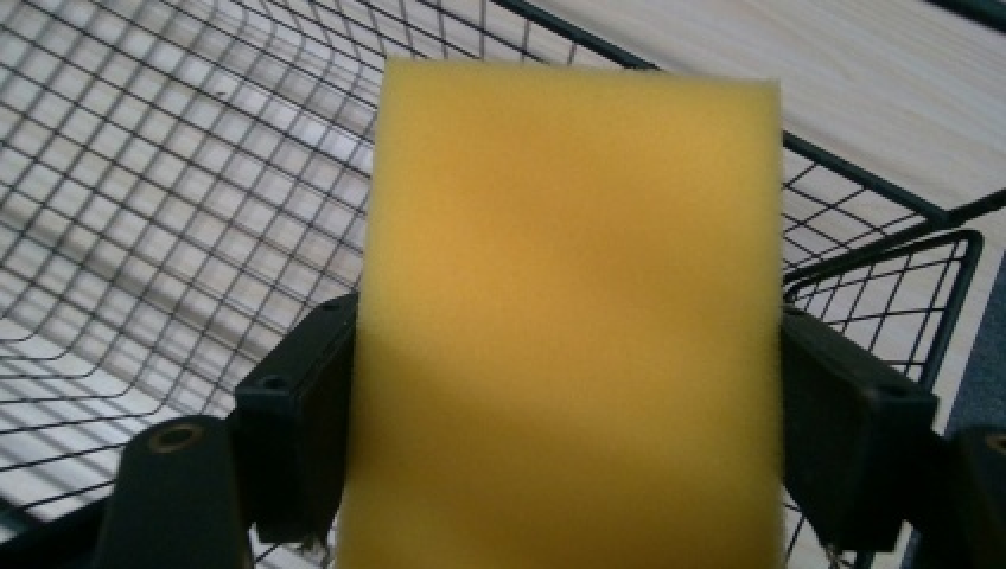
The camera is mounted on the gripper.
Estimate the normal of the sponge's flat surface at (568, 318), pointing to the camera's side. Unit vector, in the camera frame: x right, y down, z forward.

(0.02, -0.08, -1.00)

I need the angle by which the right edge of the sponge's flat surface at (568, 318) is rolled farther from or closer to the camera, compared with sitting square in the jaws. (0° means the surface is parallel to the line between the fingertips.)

Farther by 1°.

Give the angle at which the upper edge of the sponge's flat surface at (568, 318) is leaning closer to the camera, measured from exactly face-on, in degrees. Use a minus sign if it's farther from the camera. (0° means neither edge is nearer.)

-1

